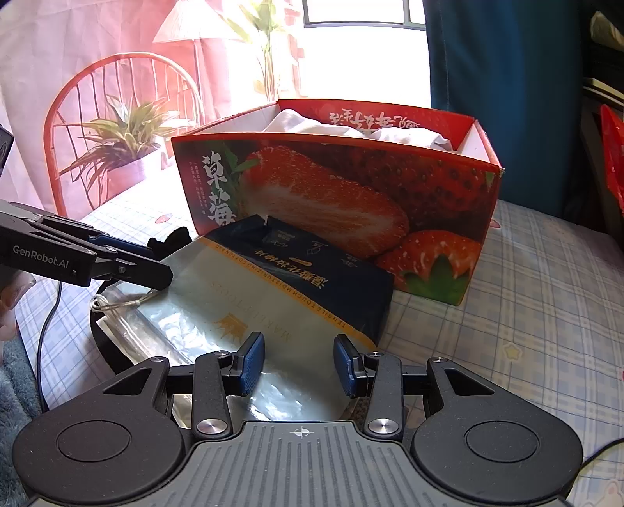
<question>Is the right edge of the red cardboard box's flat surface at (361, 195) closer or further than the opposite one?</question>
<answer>Closer.</answer>
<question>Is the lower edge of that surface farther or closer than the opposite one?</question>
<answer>Farther.</answer>
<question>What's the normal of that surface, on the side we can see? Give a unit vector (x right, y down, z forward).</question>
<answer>(-0.44, 0.56, -0.70)</answer>
